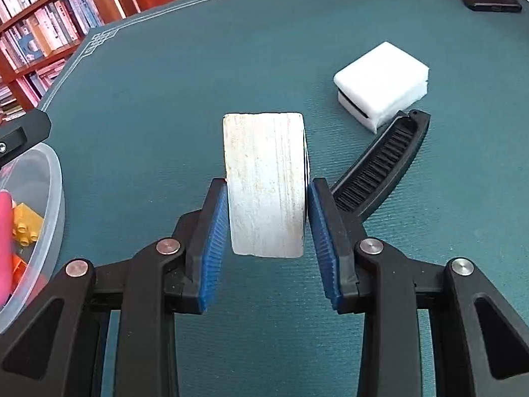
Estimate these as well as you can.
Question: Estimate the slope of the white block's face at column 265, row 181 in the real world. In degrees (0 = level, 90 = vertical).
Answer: 47 degrees.

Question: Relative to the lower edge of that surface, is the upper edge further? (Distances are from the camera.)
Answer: No.

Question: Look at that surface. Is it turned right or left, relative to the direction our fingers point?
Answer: Left.

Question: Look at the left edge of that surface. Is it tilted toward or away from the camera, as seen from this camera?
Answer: Away from the camera.

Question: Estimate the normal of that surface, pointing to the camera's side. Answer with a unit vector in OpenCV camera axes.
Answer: x=-0.16, y=0.29, z=-0.94

